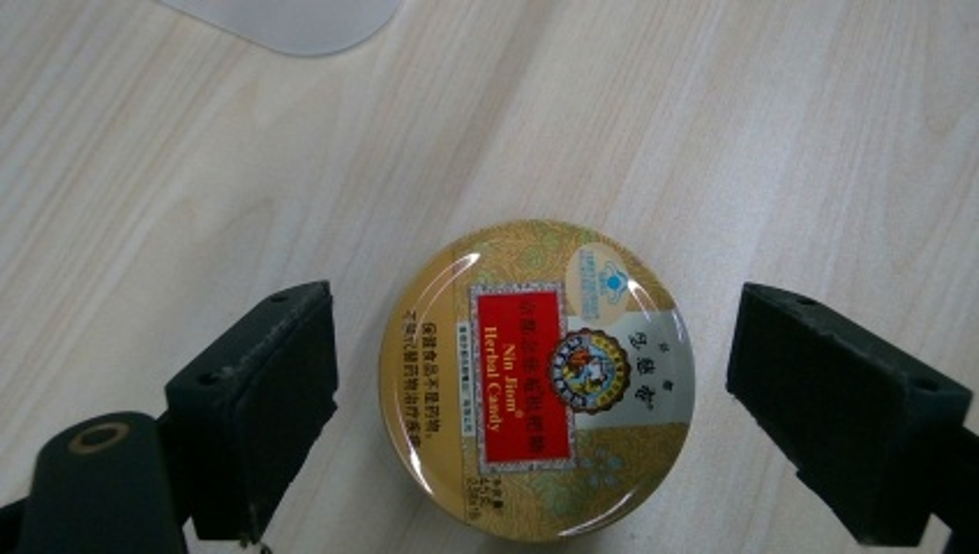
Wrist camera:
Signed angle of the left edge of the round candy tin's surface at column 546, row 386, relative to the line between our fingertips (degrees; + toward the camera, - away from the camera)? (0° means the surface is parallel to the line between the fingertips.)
1

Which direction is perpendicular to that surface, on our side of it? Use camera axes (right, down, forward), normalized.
(0.01, -0.17, -0.99)

